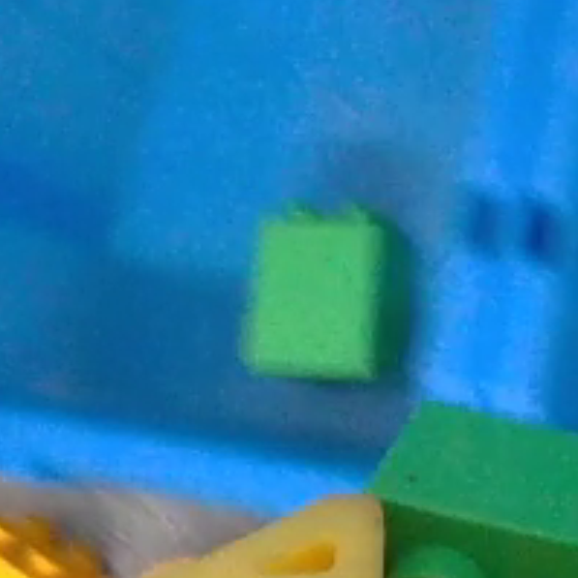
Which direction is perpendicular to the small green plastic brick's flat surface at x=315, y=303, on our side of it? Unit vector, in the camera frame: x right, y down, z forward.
[-0.35, -0.18, -0.92]
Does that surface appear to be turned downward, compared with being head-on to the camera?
no
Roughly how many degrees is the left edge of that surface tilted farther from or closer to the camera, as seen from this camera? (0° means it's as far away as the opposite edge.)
farther from the camera by 20 deg
